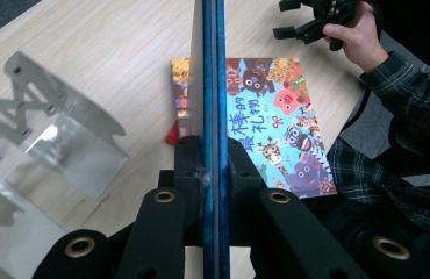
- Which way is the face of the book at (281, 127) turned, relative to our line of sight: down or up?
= up
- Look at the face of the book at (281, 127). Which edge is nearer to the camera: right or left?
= left
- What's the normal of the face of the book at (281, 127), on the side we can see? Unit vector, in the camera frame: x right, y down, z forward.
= x=0.27, y=-0.30, z=-0.92
